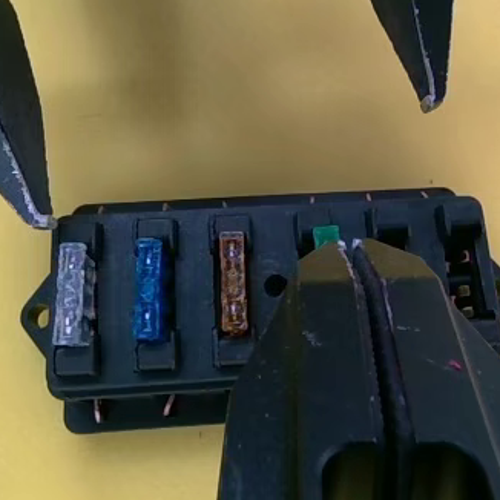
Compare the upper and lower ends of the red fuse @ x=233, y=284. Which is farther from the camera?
Upper.
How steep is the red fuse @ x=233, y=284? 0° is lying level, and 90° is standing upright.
0 deg.
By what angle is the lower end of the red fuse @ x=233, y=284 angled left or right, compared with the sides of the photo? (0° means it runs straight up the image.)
2 deg right.
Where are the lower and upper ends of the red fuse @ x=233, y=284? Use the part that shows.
x=235, y=337 and x=231, y=232
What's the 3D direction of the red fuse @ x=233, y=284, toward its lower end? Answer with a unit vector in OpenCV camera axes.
[0.04, 0.97, -0.24]
